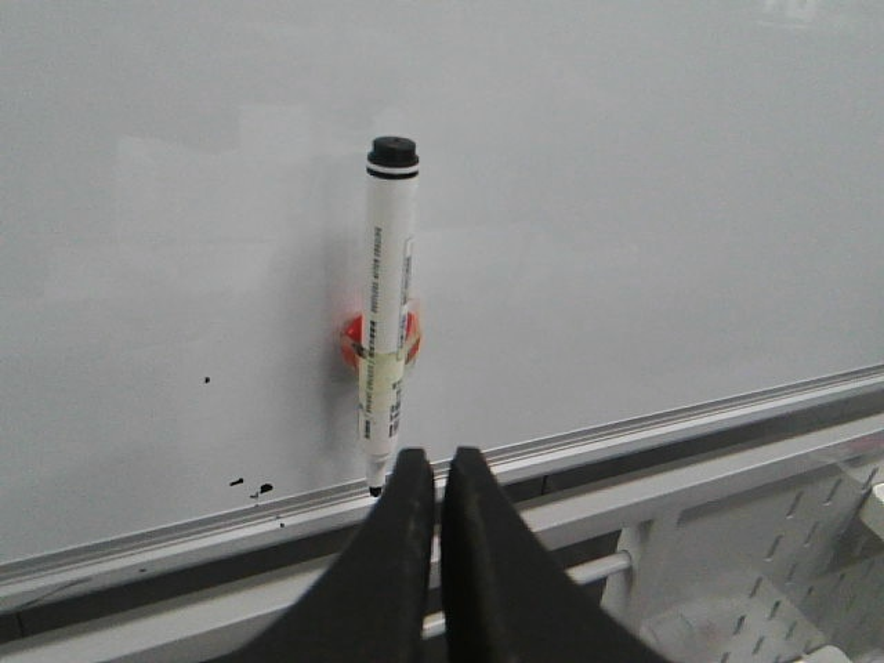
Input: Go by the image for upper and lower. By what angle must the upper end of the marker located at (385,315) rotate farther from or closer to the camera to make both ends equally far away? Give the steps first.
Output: Ends: upper (394,137); lower (375,495)
Axis, lower to upper (right, down, forward): [0.08, -0.85, -0.51]
Result: turn it 32 degrees farther from the camera
